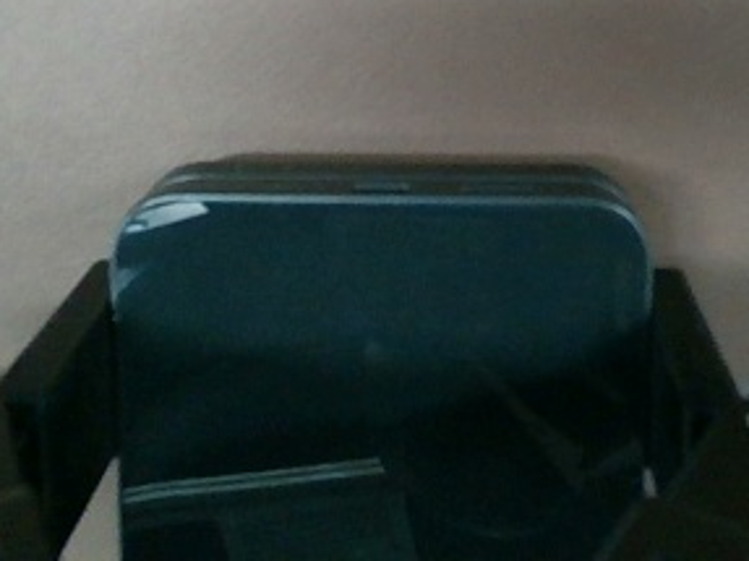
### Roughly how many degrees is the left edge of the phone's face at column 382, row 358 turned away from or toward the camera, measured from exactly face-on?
5° away from the camera.

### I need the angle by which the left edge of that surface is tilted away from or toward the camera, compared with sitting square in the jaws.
1° away from the camera.

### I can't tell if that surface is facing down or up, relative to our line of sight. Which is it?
Down.

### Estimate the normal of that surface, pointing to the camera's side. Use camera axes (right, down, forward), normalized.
x=-0.09, y=0.40, z=-0.91

